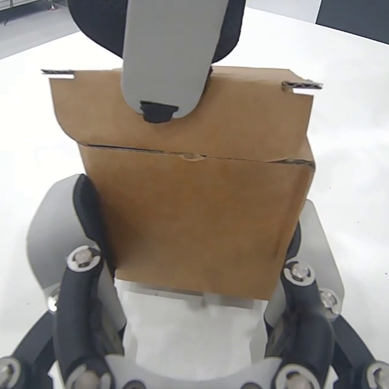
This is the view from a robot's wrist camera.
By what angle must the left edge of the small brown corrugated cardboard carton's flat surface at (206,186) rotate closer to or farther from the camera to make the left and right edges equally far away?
turn it 7° closer to the camera

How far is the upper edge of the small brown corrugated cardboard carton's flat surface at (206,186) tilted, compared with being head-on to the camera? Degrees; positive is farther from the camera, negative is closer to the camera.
-32

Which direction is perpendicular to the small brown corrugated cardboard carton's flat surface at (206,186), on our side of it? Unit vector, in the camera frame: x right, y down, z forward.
(-0.14, 0.54, -0.83)

